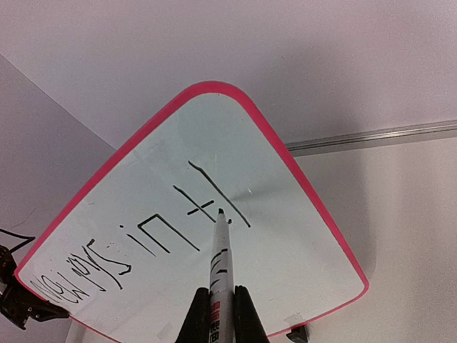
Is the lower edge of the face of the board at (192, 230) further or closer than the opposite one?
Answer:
further
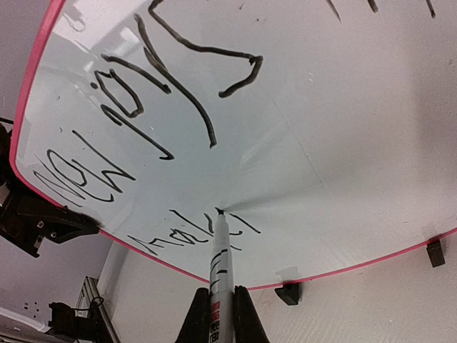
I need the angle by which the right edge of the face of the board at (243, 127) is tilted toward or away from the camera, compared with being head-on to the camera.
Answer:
toward the camera by 4 degrees
